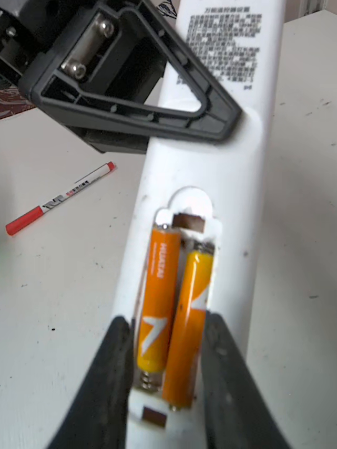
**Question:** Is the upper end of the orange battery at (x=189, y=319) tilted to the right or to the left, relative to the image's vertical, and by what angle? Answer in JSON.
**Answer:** {"direction": "right", "degrees": 10}

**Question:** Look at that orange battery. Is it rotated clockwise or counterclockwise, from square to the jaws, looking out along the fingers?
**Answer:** CW

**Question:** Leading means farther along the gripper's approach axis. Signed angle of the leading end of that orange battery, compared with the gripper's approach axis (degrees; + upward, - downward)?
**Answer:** 45

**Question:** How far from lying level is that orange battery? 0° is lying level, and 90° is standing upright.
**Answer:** 29°

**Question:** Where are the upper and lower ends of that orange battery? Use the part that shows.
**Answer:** (x=203, y=244) and (x=173, y=407)

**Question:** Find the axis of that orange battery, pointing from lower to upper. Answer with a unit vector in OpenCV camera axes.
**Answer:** (0.23, -0.97, 0.07)

